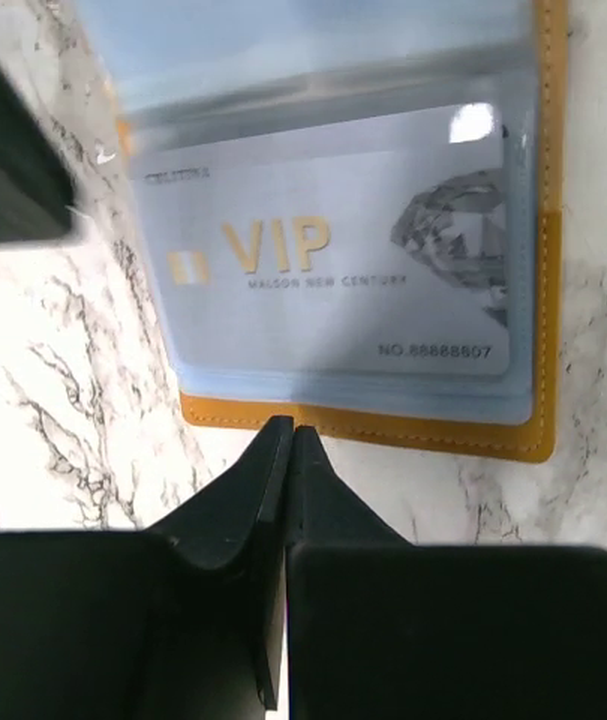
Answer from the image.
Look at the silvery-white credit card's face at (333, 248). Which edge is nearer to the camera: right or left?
right
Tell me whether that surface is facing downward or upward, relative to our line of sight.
down
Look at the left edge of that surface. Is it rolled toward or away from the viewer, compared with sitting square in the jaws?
away
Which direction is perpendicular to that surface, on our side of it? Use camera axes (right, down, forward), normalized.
[-0.41, 0.40, -0.82]
